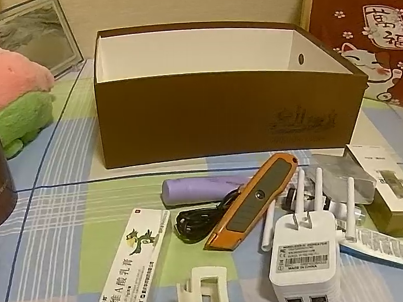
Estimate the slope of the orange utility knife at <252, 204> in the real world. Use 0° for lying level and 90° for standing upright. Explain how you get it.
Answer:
Ends: upper <291, 153>; lower <212, 254>
Axis, lower to upper (right, down, forward): [0.59, -0.64, 0.50]
Up: [0.03, -0.84, -0.54]
Result: 17°.
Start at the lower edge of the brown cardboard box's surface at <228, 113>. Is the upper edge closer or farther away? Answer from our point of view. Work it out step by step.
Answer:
Normal (right, down, forward): [0.22, 0.56, -0.80]
Result: Closer.
